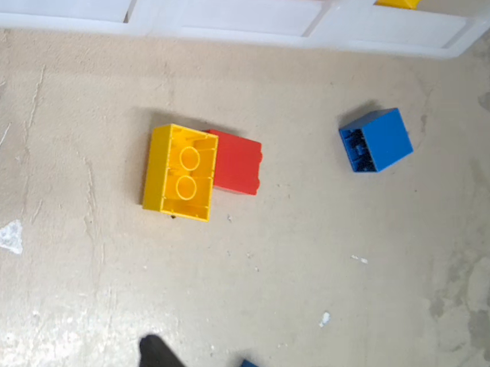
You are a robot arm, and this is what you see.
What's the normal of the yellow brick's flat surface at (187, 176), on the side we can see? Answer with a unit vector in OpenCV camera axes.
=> (0.59, -0.09, -0.80)
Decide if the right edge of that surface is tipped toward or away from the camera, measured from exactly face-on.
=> Away.
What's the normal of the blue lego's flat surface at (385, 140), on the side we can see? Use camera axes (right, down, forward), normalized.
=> (0.69, -0.03, -0.73)
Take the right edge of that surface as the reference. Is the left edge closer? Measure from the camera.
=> Yes.
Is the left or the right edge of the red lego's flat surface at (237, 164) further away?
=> Right.
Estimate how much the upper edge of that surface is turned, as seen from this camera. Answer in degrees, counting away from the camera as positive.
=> 4
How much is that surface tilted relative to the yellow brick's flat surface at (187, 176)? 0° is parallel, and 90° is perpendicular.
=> 7°.
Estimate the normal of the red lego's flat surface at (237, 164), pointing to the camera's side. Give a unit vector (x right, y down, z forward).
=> (0.67, -0.02, -0.74)
